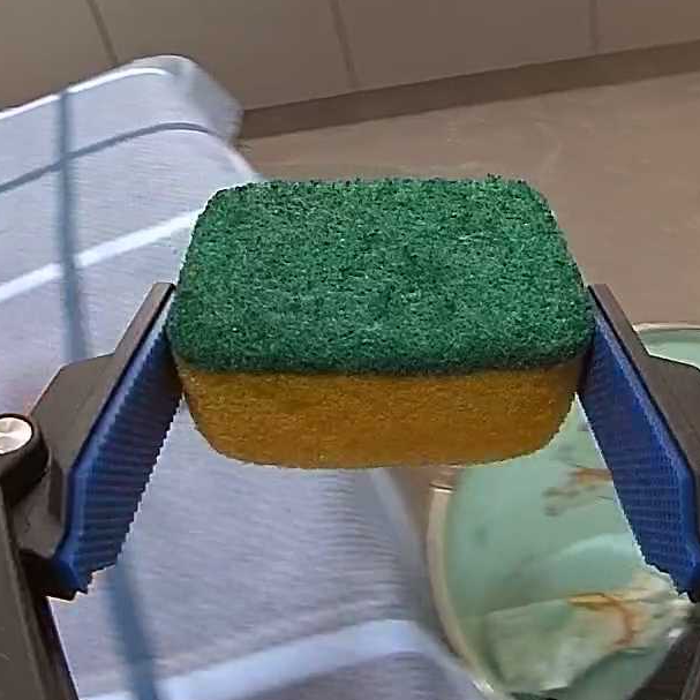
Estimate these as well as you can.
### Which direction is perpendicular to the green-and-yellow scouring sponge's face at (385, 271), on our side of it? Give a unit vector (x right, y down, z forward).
[-0.01, -0.70, -0.72]

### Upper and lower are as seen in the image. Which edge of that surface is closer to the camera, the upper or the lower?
The lower edge

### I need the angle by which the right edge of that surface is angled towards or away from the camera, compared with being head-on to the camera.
Away from the camera by 2 degrees

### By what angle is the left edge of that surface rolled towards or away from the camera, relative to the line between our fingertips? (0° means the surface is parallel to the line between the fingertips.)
Towards the camera by 1 degree

